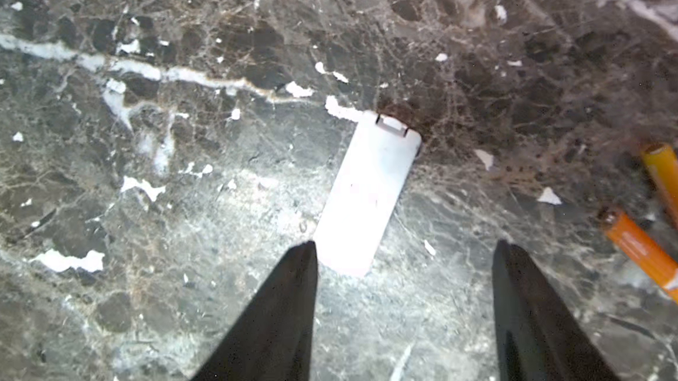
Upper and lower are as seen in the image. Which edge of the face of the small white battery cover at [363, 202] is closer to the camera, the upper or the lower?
upper

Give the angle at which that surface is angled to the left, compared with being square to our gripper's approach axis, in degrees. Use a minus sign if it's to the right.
8

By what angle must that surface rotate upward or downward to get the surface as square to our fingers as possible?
turn it down by 21 degrees

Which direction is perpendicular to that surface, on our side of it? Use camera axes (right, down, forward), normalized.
(-0.26, 0.42, -0.87)

